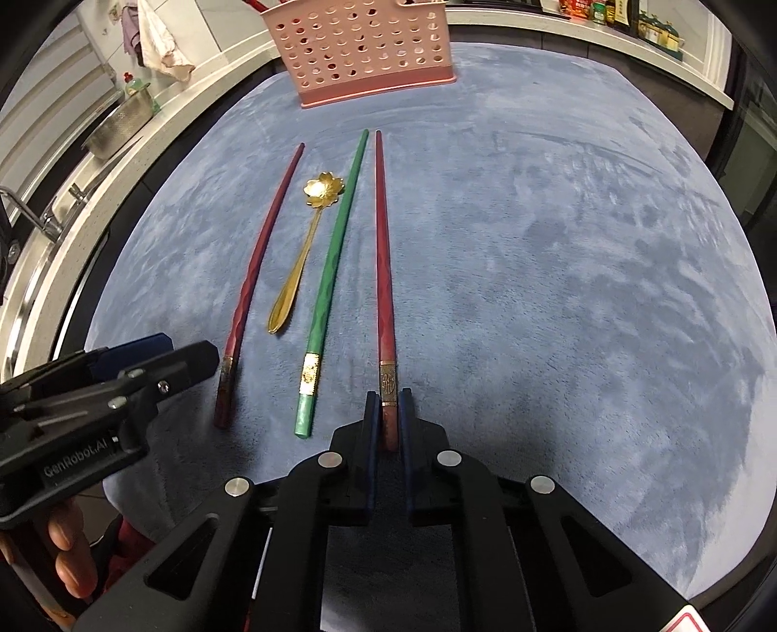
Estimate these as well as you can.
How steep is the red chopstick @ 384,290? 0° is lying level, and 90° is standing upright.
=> 1°.
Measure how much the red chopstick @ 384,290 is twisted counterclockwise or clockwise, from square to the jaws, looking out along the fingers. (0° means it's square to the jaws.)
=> 3° counterclockwise.
